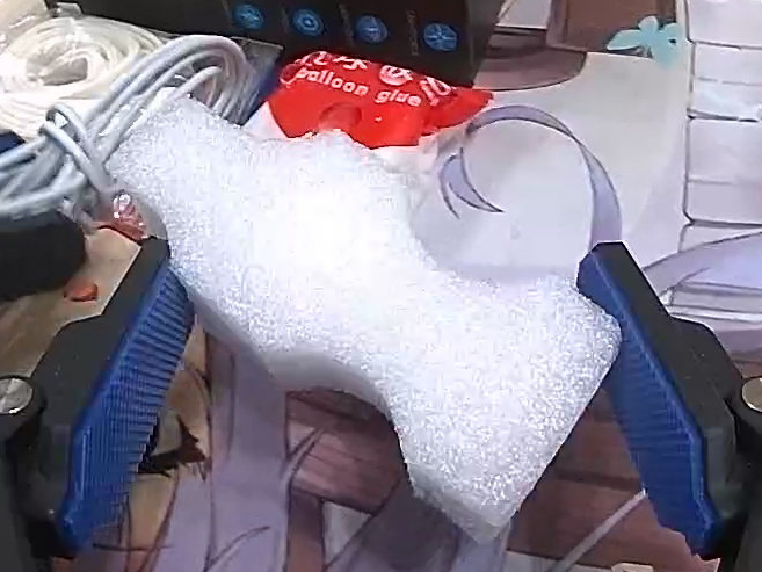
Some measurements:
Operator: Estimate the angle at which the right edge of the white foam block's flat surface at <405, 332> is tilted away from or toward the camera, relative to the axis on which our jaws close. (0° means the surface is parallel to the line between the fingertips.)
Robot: toward the camera by 6 degrees
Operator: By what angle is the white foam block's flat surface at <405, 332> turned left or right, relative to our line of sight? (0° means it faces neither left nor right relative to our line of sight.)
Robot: left by 5 degrees
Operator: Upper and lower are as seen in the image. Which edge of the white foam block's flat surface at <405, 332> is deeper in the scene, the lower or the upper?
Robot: the upper edge
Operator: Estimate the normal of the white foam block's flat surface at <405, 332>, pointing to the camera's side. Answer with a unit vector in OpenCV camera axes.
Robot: x=-0.11, y=-0.40, z=-0.91
